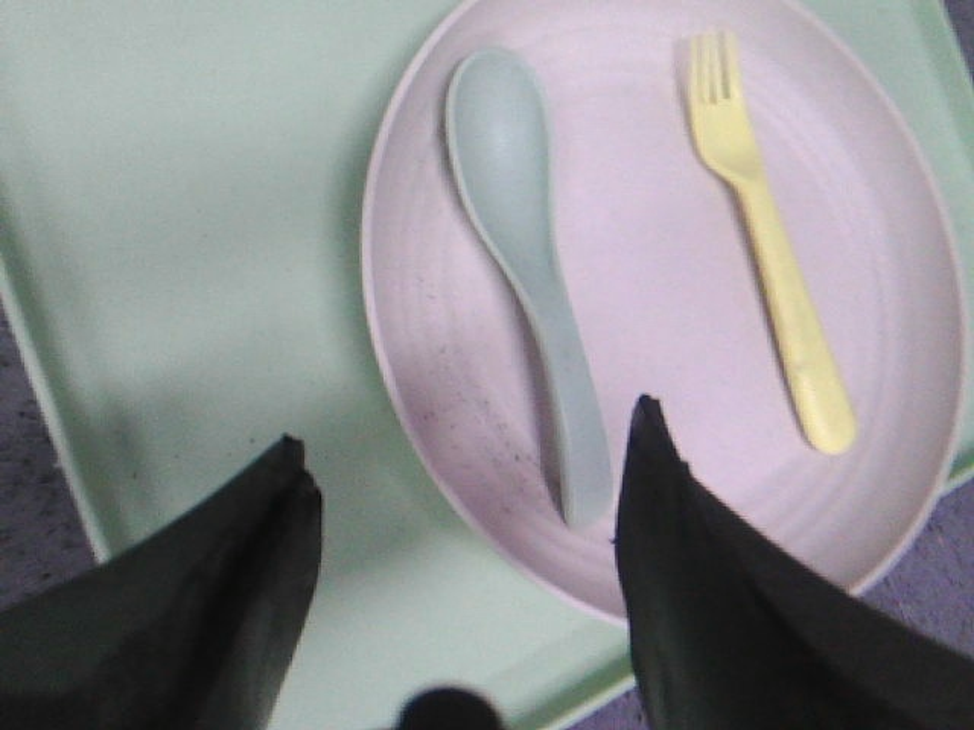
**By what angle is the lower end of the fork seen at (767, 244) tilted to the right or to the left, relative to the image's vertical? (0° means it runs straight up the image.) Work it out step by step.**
Ends: lower (843, 451); upper (693, 37)
Result: To the right by 20°.

